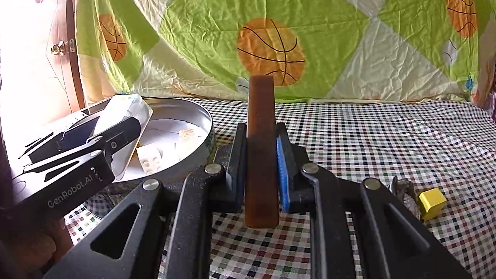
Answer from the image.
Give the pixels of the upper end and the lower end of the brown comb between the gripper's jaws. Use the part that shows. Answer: (x=261, y=75) and (x=263, y=228)
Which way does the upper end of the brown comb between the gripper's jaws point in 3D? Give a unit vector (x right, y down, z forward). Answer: x=0.03, y=-0.91, z=0.41
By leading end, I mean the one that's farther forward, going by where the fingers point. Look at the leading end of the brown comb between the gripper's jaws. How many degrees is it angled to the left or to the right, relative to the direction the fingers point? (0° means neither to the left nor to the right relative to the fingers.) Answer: 0 deg
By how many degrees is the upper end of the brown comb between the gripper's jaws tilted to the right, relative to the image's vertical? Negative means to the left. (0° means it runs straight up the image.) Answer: -1
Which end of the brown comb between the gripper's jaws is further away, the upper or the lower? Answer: The upper end
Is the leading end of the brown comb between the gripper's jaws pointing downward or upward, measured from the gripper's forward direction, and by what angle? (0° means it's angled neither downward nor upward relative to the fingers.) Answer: Upward by 33 deg
